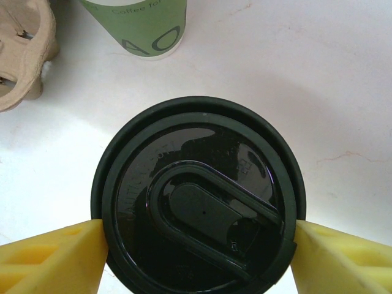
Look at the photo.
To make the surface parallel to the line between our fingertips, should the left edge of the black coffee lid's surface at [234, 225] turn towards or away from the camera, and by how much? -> Turn it towards the camera by 3 deg
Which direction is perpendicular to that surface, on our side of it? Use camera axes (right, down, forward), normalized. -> [-0.05, -0.14, -0.99]
